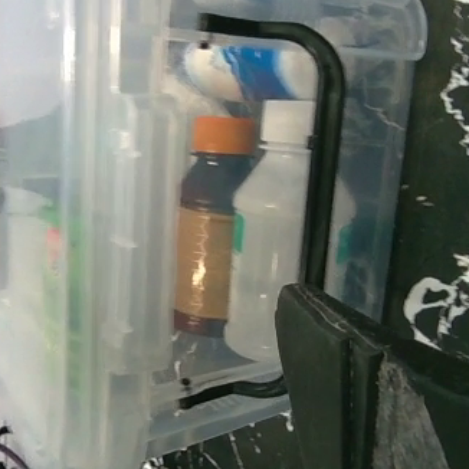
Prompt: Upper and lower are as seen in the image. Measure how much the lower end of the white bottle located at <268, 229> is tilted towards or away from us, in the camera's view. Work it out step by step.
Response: Ends: lower <243, 358>; upper <293, 99>
Axis, upper to lower (right, down, forward): (-0.18, 0.98, 0.08)
Result: Away by 4 deg.

